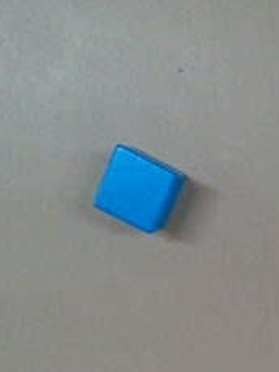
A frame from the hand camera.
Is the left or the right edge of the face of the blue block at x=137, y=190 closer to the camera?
Right
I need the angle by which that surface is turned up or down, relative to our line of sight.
2° down
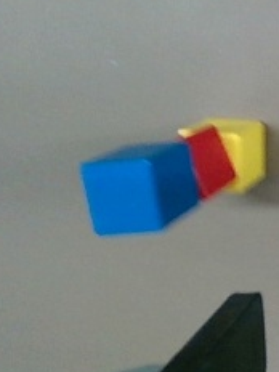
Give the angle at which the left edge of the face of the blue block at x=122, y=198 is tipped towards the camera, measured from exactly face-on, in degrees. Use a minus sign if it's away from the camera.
-35
